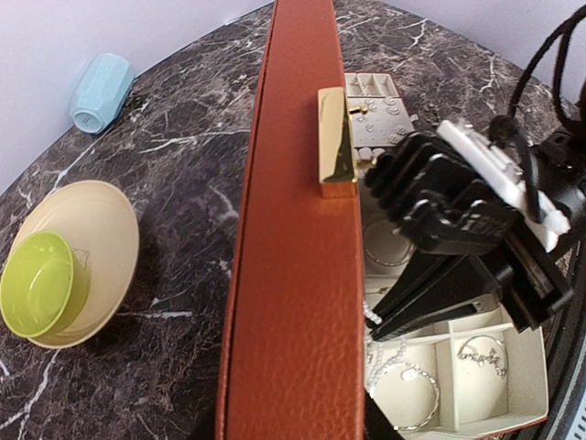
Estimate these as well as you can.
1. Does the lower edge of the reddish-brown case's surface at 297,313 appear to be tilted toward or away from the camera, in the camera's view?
toward the camera
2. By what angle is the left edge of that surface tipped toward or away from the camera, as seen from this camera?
away from the camera by 6 degrees
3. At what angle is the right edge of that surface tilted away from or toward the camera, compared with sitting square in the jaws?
toward the camera by 6 degrees
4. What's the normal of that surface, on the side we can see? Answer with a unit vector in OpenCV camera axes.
(-0.11, -0.46, -0.88)
